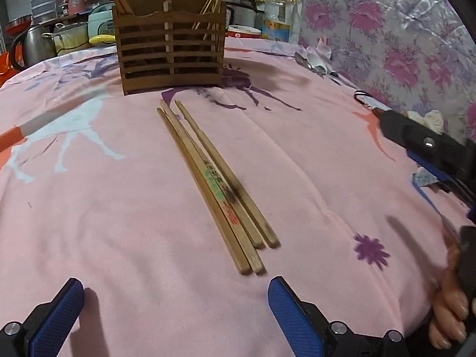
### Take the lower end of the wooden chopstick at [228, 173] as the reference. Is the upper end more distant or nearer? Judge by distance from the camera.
more distant

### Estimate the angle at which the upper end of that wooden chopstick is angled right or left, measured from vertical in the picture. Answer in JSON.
{"direction": "left", "degrees": 34}

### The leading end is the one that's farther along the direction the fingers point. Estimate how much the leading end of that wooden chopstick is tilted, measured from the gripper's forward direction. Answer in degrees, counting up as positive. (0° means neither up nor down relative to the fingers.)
34

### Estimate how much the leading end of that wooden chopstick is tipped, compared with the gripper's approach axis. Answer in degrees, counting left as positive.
19

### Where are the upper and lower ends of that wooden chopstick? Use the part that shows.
[175, 101] and [275, 248]

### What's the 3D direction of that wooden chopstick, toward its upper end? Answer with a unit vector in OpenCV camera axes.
(-0.44, -0.63, 0.64)

